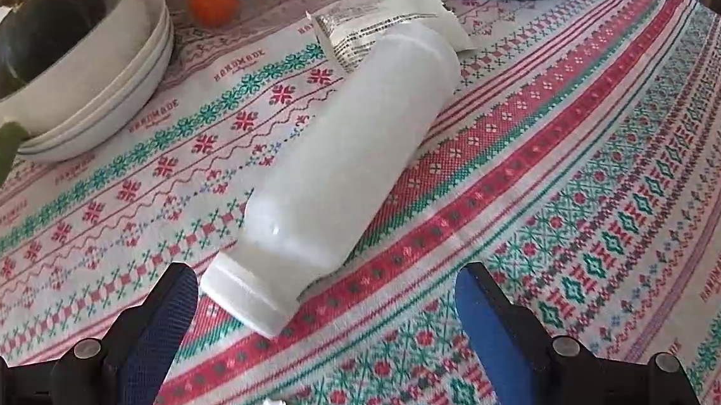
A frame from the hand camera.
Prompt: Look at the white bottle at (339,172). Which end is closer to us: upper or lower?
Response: Lower

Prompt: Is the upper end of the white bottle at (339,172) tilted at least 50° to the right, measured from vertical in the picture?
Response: No

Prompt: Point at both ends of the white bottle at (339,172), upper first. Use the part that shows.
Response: (442,26) and (234,318)

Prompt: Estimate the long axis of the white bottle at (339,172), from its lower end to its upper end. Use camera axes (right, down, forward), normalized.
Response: (0.53, -0.79, 0.31)

